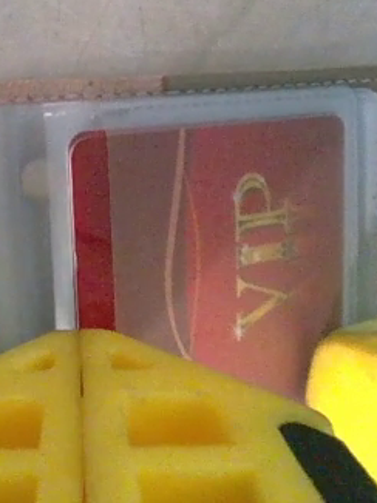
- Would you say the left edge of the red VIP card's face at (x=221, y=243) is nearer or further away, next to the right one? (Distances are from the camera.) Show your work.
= Normal (right, down, forward): [0.55, 0.20, -0.81]
Result: Nearer
